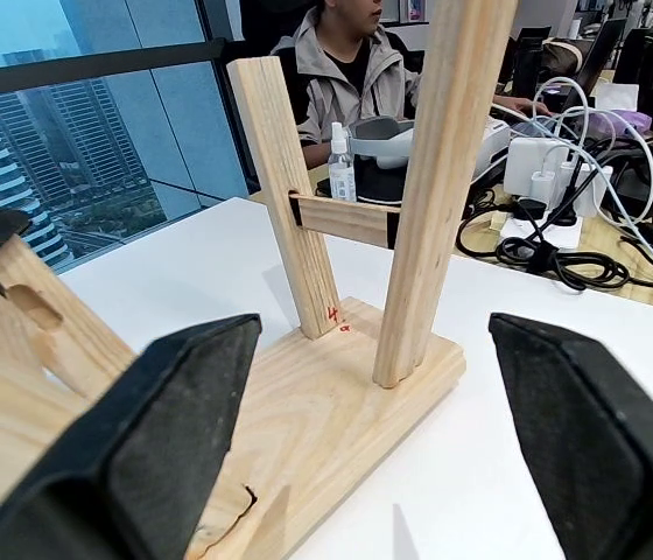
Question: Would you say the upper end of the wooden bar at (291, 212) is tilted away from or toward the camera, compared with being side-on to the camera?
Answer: Toward

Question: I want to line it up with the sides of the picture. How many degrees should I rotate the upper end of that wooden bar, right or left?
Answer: Turn it right by 16 deg

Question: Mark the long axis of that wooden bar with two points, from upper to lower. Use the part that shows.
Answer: (247, 59) and (326, 335)

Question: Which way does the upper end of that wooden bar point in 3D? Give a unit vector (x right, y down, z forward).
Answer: (-0.22, -0.87, -0.44)

